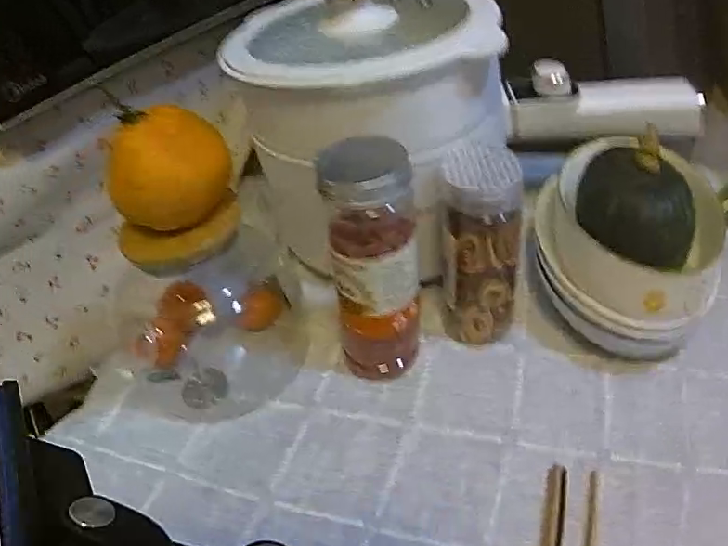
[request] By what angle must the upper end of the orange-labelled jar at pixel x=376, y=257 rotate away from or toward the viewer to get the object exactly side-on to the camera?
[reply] turn it away from the viewer by 33°
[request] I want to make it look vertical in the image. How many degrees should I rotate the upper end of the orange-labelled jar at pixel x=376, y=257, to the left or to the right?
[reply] turn it to the right by 2°
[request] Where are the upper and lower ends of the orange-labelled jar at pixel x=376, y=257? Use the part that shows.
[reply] x=365, y=136 and x=375, y=378
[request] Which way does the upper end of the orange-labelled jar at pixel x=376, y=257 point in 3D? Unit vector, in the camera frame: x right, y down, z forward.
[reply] [-0.04, -0.84, -0.54]
